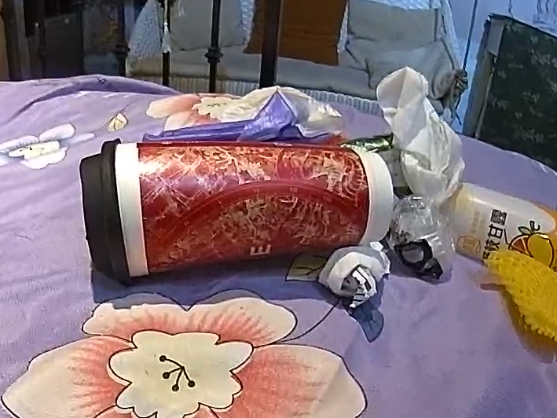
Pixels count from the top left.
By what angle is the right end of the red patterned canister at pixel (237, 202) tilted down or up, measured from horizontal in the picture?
5 deg up.
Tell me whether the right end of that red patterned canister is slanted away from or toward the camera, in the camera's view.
Away from the camera.
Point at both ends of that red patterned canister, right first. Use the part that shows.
(391, 195) and (84, 221)
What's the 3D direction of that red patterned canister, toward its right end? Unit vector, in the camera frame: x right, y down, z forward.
(0.95, -0.08, 0.29)
